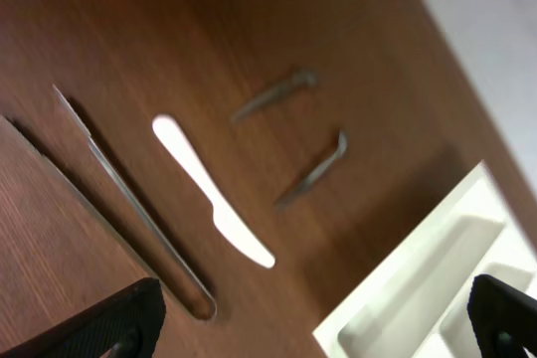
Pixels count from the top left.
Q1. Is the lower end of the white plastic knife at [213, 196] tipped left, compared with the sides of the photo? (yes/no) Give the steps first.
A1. Ends: lower [266, 271]; upper [157, 116]
Result: no

